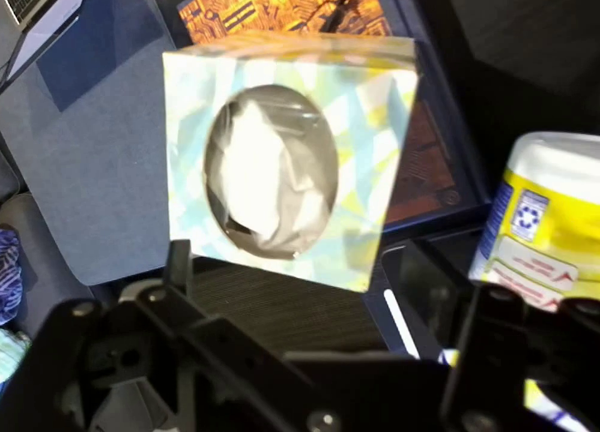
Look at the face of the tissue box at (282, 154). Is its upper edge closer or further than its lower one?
Closer
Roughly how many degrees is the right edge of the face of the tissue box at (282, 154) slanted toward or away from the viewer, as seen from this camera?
Toward by 14°
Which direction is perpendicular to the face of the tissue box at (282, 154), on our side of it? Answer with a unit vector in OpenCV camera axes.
[-0.19, 0.50, -0.85]
